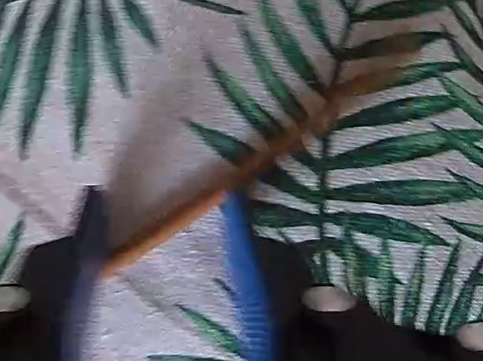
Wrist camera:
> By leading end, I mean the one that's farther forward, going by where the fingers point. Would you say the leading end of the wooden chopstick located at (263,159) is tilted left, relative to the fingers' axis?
No.
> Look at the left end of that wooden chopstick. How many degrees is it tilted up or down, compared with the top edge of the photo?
Down by 36 degrees.
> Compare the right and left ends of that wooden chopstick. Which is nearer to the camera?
The left end.
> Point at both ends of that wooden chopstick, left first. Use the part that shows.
(97,270) and (420,39)
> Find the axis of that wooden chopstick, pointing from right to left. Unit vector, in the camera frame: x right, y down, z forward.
(-0.80, 0.56, -0.19)
